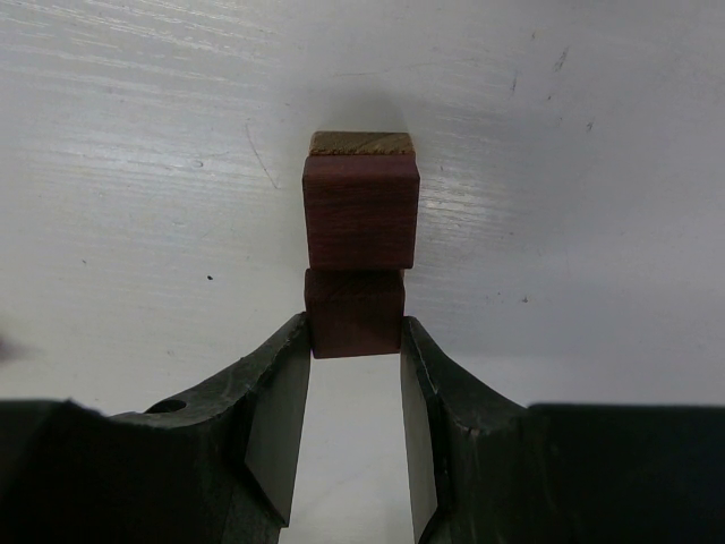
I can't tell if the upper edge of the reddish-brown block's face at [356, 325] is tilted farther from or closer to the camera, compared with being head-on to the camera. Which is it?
closer

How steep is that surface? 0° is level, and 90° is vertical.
2°

